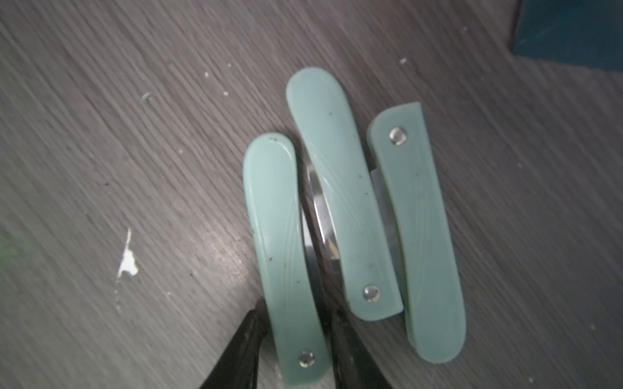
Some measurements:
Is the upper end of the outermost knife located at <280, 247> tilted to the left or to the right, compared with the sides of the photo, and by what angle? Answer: 9° to the left
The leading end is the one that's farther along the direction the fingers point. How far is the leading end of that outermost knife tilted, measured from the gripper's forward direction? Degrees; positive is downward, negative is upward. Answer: -63
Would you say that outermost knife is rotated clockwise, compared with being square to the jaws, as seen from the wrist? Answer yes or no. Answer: No
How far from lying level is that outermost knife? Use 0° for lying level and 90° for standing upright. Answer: 3°
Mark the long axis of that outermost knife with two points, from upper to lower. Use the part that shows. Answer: <262, 134> and <303, 385>
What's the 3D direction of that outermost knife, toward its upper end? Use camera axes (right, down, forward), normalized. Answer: [-0.18, -0.98, 0.01]
